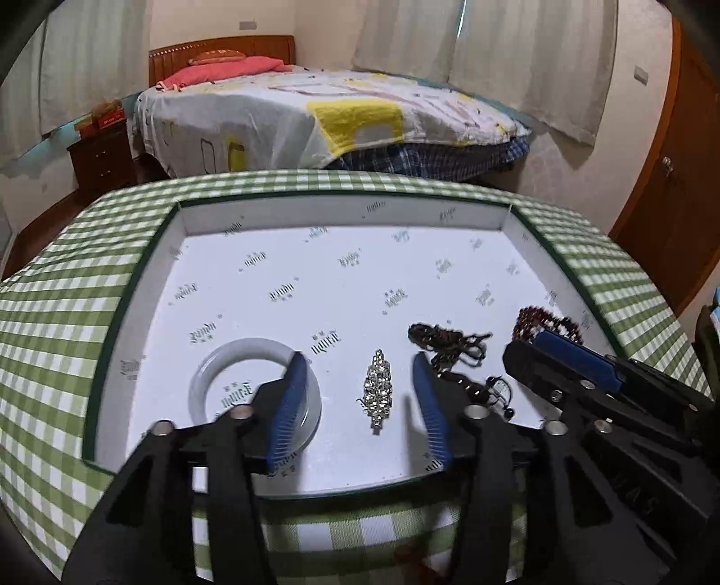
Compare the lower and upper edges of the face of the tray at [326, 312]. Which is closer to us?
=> the lower edge
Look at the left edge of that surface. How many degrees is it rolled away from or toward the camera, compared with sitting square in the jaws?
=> 6° toward the camera
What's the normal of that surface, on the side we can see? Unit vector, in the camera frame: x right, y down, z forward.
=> (0.11, -0.67, -0.73)
